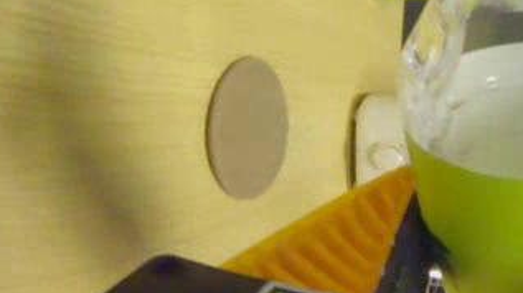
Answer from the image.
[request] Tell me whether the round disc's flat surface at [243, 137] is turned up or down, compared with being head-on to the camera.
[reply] Down
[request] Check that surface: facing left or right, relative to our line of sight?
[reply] Right
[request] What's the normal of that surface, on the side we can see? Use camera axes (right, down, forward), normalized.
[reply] (0.88, 0.12, -0.46)
